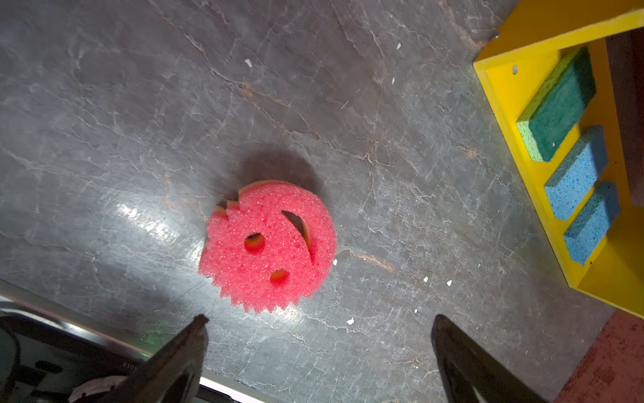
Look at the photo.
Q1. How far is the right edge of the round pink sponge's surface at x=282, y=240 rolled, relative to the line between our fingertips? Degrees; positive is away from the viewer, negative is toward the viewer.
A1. 21

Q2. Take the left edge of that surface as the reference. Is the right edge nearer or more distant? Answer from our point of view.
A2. More distant.

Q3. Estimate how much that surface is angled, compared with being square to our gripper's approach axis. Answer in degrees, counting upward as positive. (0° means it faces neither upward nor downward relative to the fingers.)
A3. 14

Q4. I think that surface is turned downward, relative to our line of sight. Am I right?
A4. Yes.

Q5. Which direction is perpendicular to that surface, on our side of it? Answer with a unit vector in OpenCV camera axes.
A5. [0.38, 0.21, -0.90]

